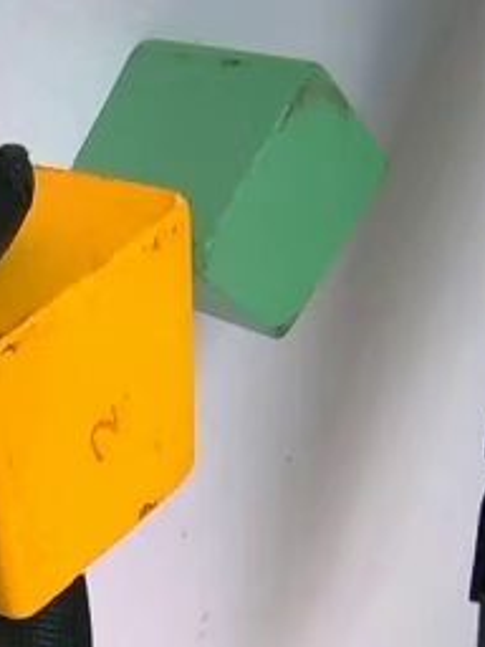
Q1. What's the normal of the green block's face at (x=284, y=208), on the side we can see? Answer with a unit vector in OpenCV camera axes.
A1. x=0.74, y=0.36, z=-0.57

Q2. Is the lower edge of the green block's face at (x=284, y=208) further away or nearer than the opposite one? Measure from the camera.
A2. Further away.

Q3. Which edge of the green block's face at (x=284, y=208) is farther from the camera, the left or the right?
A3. The right edge.

